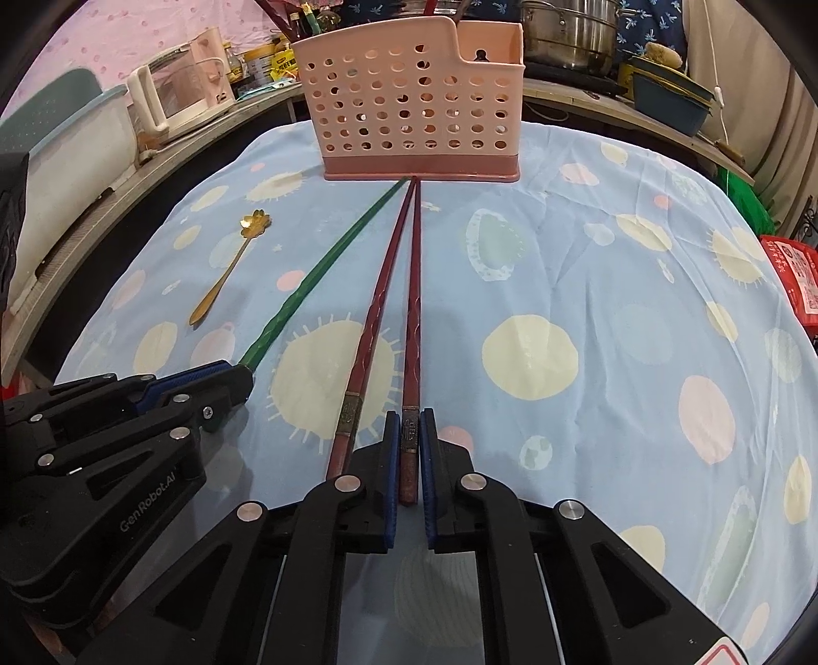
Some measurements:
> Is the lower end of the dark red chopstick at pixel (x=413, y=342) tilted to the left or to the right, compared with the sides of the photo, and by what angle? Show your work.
Ends: lower (x=407, y=505); upper (x=418, y=180)
Result: left by 2°
